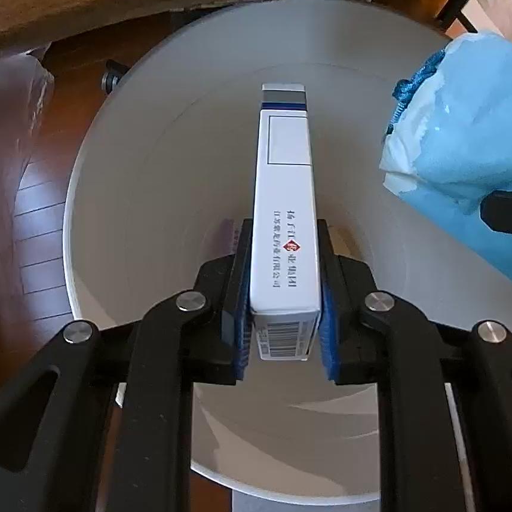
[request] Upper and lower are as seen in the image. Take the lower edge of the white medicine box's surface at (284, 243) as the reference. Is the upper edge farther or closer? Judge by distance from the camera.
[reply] Farther
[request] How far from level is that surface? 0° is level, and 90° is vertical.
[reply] 20 degrees
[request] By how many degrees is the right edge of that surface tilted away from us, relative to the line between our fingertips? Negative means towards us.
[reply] 1
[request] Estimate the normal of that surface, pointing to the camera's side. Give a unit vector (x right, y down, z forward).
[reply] (-0.03, -0.43, -0.90)
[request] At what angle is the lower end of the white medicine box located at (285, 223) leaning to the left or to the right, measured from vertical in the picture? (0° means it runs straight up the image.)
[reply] 0 degrees
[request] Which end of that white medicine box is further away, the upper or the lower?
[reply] The upper end
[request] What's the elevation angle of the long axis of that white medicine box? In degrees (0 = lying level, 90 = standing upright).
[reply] 18 degrees
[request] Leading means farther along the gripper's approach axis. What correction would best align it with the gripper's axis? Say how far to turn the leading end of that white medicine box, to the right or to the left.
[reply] Turn it to the left by 1 degree
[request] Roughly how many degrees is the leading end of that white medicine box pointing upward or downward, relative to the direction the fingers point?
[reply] Upward by 32 degrees
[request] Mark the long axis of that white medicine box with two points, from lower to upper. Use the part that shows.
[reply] (285, 360) and (284, 84)
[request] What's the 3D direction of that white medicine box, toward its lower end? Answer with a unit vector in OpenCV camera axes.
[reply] (-0.04, 0.90, -0.43)
